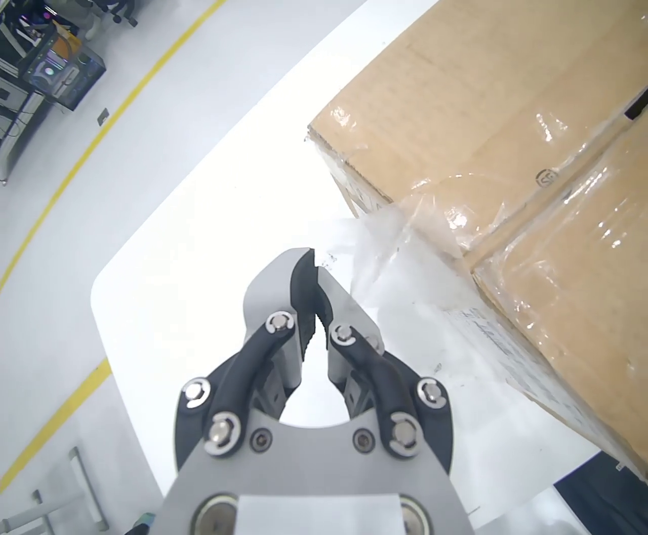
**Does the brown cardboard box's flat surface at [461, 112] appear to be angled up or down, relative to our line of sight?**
up

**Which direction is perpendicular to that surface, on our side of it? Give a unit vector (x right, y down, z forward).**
[-0.30, -0.18, -0.93]

